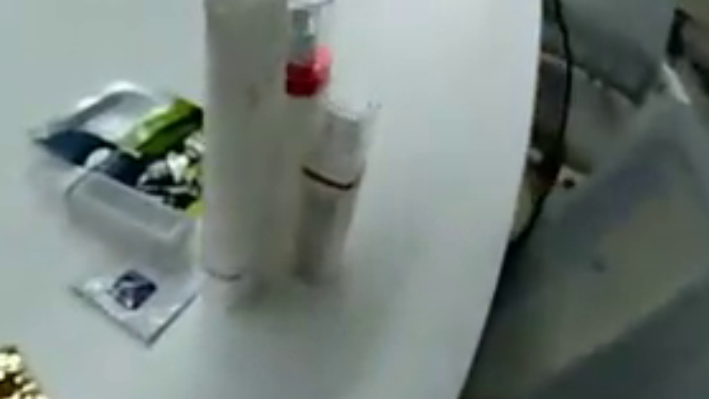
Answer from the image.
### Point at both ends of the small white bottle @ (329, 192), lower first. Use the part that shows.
(309, 280) and (345, 103)

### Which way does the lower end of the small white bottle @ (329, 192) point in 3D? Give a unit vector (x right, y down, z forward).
[-0.19, 0.75, 0.63]

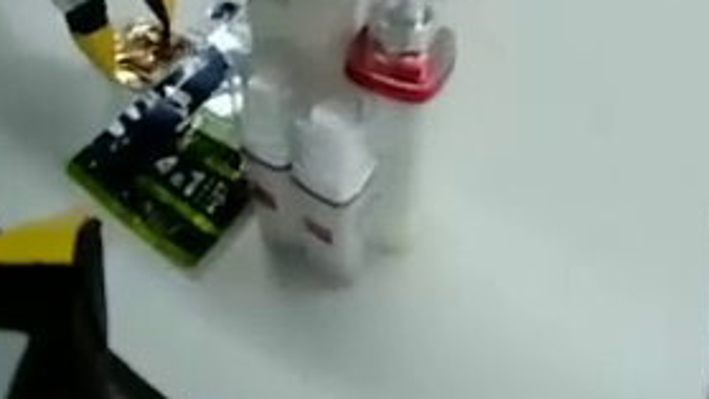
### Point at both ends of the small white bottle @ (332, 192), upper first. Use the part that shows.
(328, 102) and (338, 281)

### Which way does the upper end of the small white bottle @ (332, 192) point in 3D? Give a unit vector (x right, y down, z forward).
[0.00, -0.63, -0.78]

